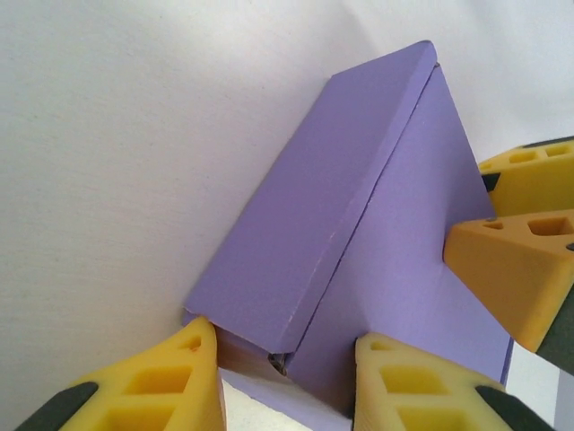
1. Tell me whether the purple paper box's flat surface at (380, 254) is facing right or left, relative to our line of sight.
Right.
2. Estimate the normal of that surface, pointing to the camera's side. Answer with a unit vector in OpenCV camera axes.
[0.66, 0.07, -0.75]
